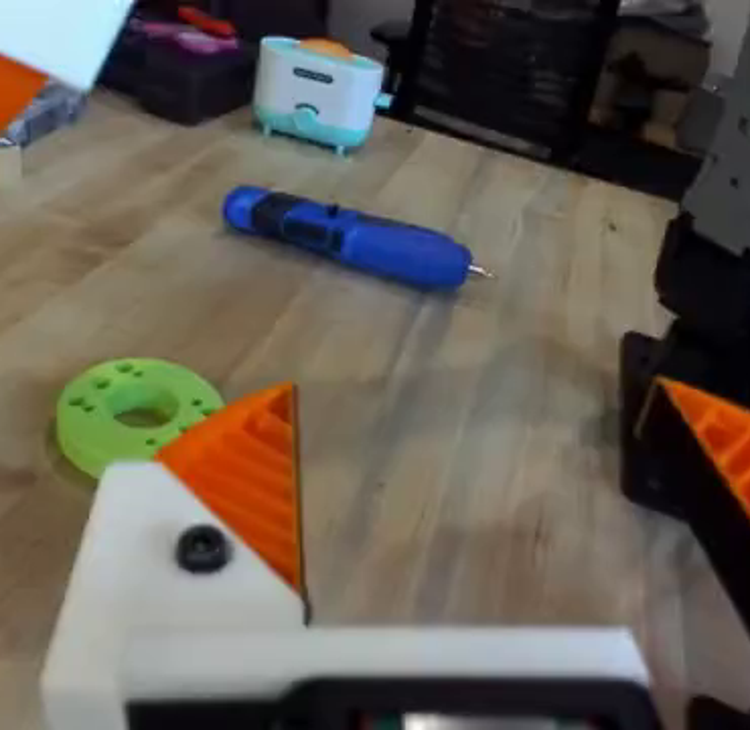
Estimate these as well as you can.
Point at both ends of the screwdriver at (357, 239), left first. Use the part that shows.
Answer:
(225, 200) and (490, 279)
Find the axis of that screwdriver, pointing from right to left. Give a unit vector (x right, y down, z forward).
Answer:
[-0.95, -0.31, 0.08]
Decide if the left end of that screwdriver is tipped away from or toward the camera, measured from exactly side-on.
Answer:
Away.
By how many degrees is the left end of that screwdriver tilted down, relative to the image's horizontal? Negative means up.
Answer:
-17
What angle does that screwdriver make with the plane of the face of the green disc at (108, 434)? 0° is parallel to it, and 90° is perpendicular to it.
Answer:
1 deg.
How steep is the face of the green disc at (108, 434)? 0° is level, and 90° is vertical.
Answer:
1 deg.
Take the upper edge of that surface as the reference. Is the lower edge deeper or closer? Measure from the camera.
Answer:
Closer.
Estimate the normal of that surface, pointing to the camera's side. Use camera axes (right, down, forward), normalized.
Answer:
[0.23, -0.79, -0.56]
